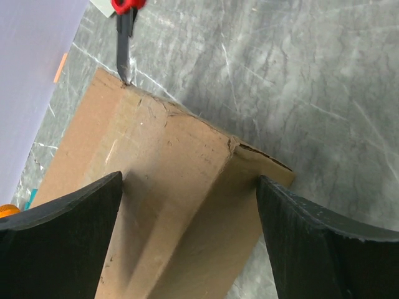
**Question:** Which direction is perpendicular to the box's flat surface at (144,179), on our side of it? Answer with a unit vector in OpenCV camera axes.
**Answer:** [-0.52, -0.26, -0.81]

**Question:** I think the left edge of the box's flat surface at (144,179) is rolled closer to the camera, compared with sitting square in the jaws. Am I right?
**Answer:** no

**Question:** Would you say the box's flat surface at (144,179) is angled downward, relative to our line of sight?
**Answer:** no

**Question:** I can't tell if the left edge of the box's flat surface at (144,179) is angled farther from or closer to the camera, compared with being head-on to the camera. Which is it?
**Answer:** farther

